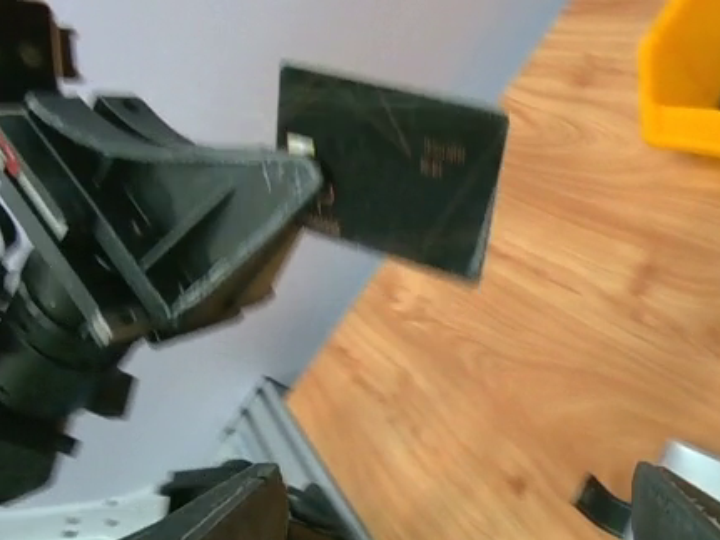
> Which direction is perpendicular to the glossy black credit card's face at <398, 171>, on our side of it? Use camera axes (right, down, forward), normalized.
[-0.56, 0.16, -0.81]
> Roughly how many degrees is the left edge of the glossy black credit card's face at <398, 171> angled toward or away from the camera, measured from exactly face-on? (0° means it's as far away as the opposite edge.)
31° away
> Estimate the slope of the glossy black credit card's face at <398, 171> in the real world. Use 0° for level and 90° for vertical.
46°
